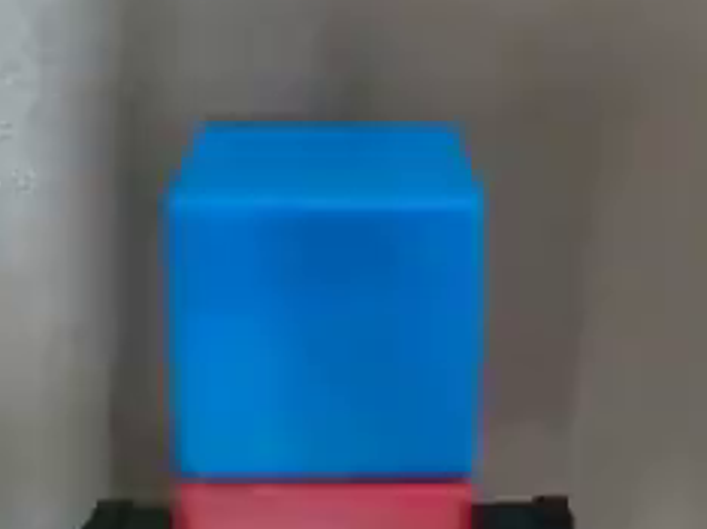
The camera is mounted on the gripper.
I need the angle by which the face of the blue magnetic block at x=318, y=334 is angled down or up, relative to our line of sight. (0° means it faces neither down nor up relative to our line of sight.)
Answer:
down by 17 deg
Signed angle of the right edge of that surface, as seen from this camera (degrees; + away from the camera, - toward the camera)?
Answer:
0
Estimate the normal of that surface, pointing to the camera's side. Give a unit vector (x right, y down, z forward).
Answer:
[0.02, 0.24, -0.97]
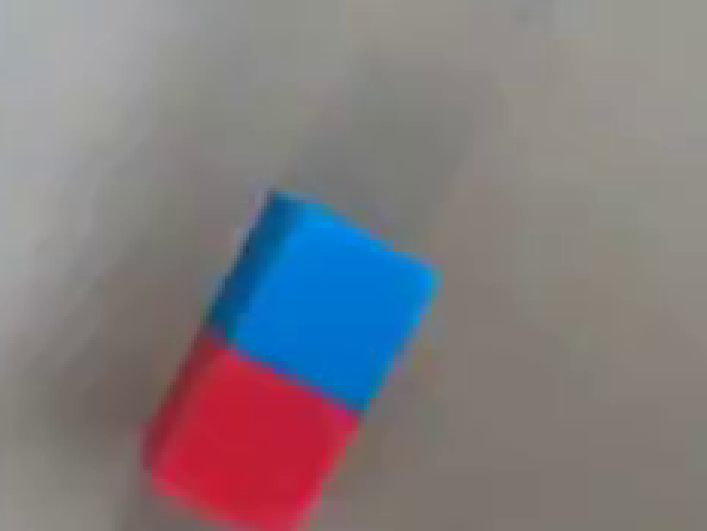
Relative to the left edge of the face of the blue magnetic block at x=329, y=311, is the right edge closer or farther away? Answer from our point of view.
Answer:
farther away
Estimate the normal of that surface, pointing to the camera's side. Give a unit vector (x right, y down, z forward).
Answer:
[0.28, 0.10, -0.96]
